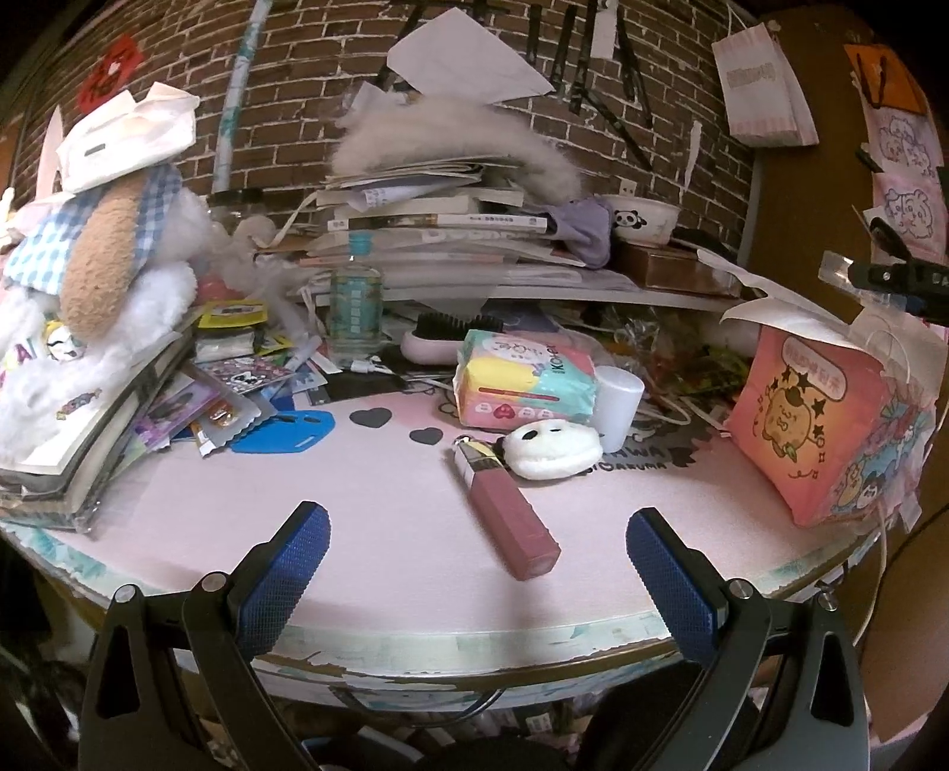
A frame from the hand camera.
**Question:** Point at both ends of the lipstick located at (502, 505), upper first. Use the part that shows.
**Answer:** (464, 434) and (540, 577)

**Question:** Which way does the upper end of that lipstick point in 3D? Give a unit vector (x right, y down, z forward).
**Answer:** (-0.33, -0.50, 0.80)

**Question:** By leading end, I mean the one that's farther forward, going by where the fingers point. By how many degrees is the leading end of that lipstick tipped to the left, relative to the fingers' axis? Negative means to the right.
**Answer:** 20

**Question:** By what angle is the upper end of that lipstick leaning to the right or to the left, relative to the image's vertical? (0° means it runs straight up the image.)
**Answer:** 28° left

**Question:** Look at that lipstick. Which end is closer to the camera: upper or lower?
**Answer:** lower

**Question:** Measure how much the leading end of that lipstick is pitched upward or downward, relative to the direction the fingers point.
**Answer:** 19° up

